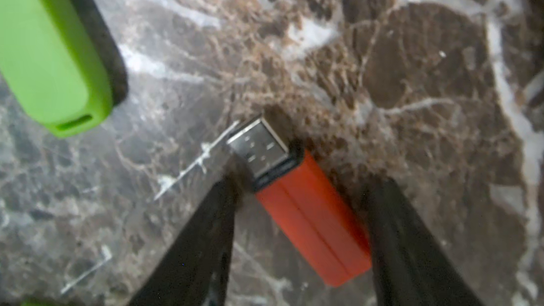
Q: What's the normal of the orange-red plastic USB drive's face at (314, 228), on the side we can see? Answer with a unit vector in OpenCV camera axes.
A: (-0.10, 0.60, -0.79)
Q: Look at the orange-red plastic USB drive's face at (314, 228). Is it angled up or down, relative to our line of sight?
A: down
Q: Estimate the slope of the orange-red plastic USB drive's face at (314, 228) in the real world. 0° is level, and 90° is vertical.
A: 1°
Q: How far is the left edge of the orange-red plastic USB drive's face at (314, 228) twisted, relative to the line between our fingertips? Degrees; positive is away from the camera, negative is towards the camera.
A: 1
